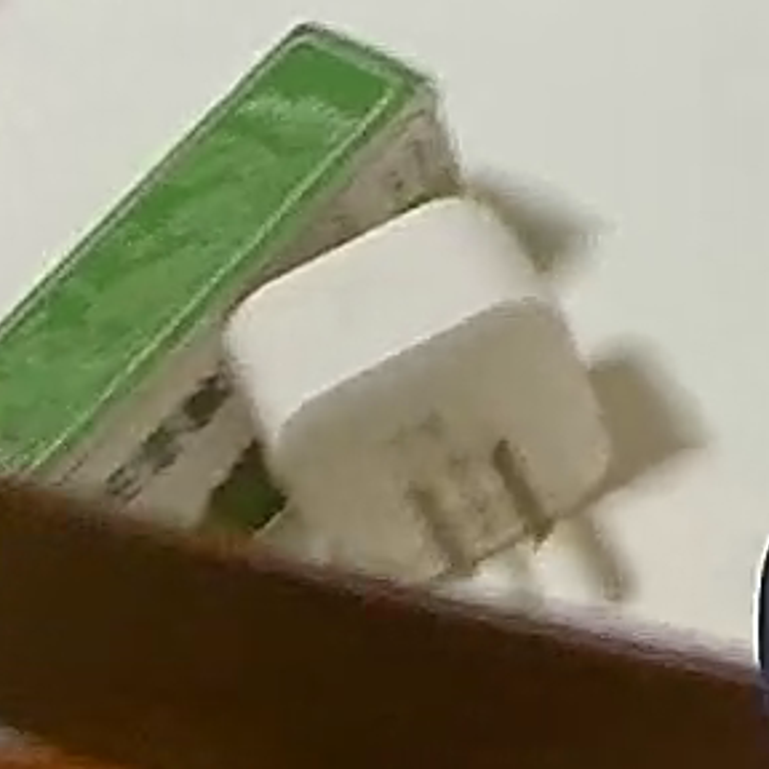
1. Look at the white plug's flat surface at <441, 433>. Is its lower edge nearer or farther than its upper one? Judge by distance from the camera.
farther
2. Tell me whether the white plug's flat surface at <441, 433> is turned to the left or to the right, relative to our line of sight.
right
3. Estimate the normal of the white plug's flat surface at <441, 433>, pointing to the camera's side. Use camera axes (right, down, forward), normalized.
(0.37, 0.57, -0.73)
